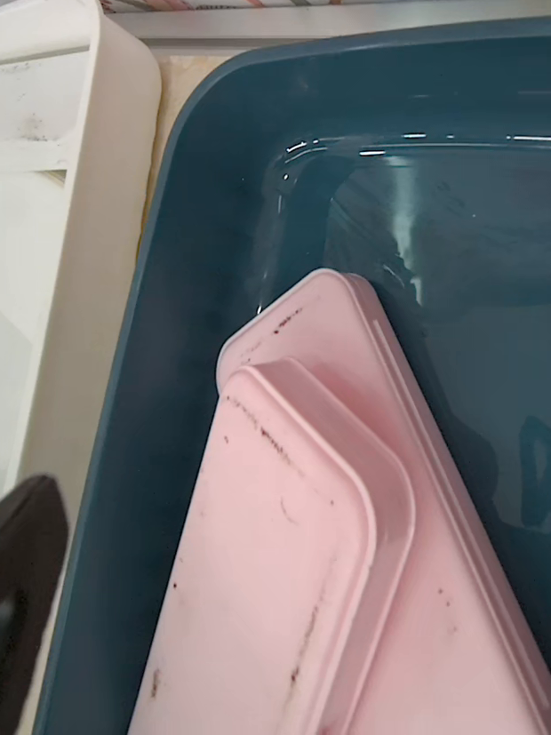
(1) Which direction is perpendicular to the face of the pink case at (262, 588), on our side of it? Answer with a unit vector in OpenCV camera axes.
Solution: x=-0.76, y=0.09, z=-0.65
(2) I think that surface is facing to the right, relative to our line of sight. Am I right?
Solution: No
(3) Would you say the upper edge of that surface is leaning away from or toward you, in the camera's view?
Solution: Toward
